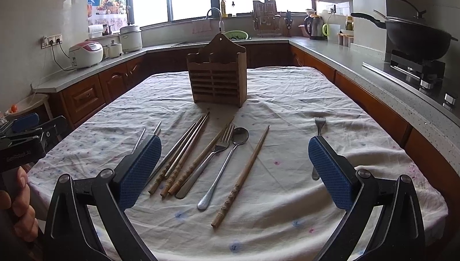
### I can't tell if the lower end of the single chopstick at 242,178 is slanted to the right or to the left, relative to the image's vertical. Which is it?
to the left

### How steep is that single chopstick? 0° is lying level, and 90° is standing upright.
2 deg

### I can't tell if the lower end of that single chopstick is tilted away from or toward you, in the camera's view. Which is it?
toward me

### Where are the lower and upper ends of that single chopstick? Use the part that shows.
213,227 and 268,125

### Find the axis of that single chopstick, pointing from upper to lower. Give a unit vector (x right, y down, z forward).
(-0.41, 0.51, -0.75)

